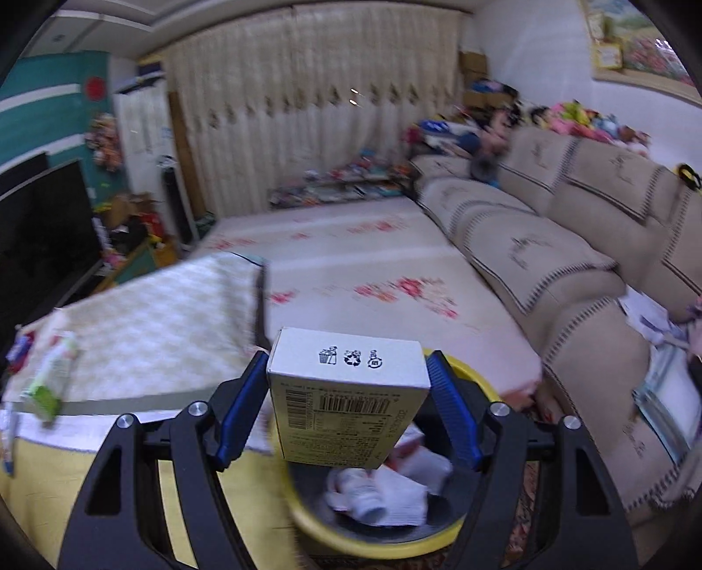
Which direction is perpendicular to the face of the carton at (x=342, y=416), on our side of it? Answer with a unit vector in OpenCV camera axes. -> [0.00, 0.51, -0.86]
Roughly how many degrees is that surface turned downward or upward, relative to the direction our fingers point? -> 16° downward.
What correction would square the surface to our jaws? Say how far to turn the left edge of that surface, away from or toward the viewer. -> Turn it 1° toward the viewer.
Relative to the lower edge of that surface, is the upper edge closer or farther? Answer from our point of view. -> Closer.
